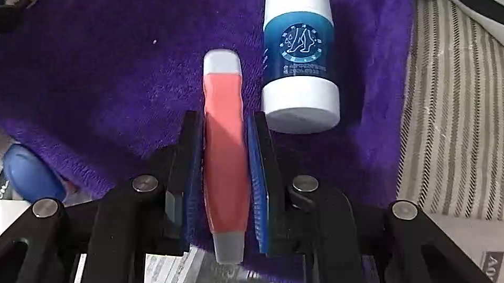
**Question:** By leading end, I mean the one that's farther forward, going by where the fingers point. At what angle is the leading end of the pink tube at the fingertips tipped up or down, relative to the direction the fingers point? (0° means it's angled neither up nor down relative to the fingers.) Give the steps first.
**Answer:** Ends: upper [221, 49]; lower [229, 264]
Axis, lower to upper (right, down, forward): (-0.07, -0.95, 0.29)
Fingers: (-0.07, -0.54, 0.84)
Result: 40 degrees up

